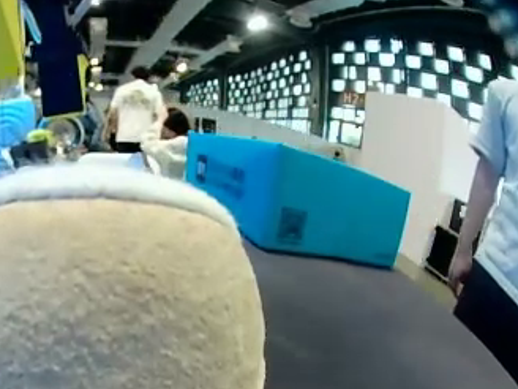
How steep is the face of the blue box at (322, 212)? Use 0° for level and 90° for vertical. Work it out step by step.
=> Normal (right, down, forward): [0.48, 0.20, -0.86]
Up: [0.19, -0.97, -0.13]
Result: 90°
